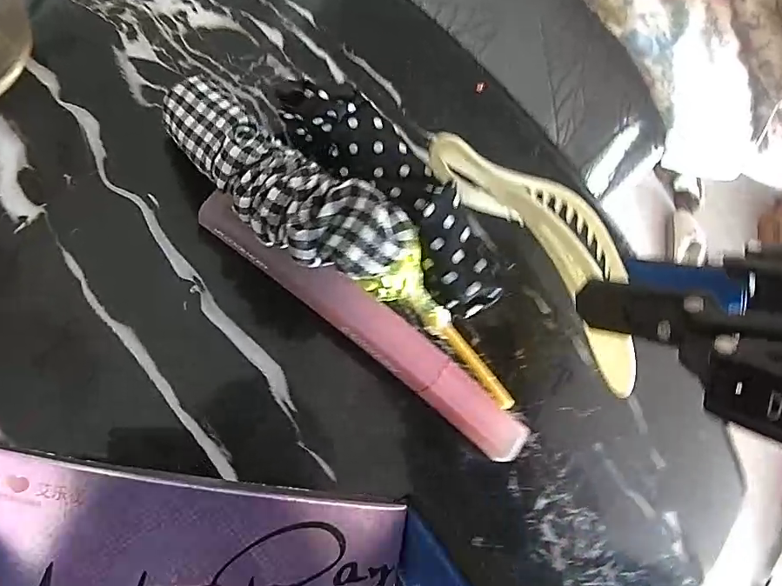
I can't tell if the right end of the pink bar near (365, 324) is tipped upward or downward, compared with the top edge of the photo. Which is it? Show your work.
Ends: right (521, 449); left (200, 208)
Result: Downward.
